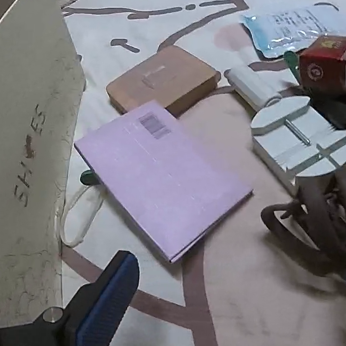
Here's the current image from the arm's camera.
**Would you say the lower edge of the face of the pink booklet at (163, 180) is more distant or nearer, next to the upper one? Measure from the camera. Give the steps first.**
Normal (right, down, forward): x=0.05, y=-0.57, z=-0.82
Result: Nearer

